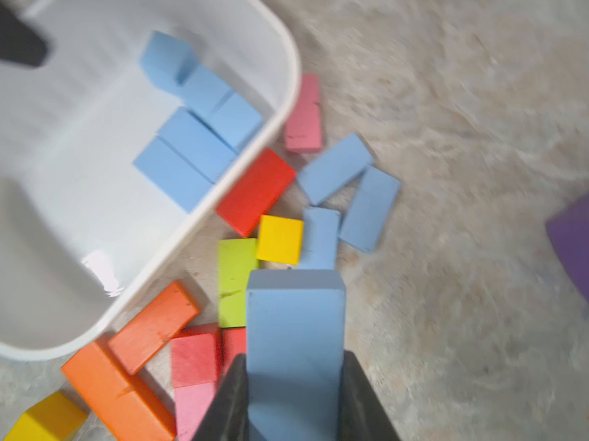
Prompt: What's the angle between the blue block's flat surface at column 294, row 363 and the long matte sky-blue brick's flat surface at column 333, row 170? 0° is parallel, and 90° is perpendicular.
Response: 16 degrees

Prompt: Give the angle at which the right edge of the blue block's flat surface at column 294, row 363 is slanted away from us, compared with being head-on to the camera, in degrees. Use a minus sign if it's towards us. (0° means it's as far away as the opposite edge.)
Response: 1

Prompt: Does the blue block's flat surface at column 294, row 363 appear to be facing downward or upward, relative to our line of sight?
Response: downward

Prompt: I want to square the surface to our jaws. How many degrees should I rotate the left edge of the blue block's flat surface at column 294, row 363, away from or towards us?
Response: 0 degrees

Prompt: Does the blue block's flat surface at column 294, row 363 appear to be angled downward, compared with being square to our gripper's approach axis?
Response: no

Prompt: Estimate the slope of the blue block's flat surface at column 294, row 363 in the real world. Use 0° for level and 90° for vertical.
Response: 17 degrees

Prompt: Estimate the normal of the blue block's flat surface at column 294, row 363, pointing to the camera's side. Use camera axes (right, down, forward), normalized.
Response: (0.01, 0.18, -0.98)

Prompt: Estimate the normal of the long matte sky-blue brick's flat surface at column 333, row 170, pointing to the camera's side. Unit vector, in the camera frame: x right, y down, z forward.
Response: (0.05, -0.10, -0.99)

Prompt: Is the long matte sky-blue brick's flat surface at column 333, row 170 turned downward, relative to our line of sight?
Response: no

